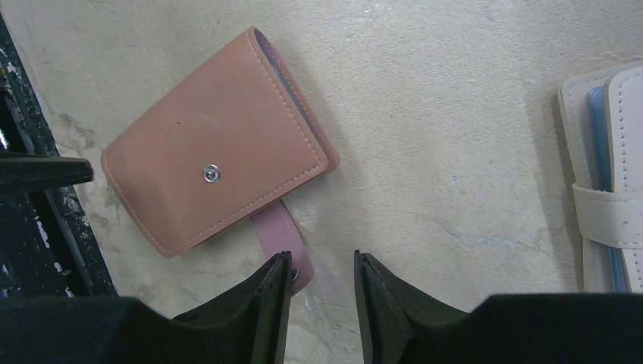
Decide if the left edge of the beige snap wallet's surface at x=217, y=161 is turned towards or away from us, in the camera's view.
away
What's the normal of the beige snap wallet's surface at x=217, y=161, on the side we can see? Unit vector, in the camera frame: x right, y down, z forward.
x=-0.24, y=0.17, z=-0.96
